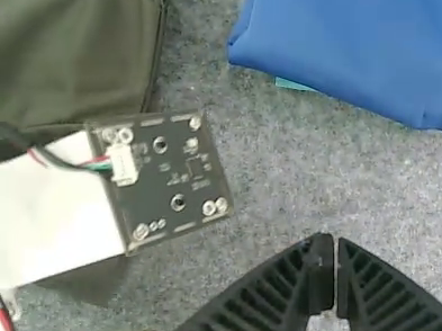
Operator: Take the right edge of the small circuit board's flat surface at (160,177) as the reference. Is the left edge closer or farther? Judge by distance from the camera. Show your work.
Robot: Normal (right, down, forward): (0.54, -0.13, -0.83)
Result: Closer
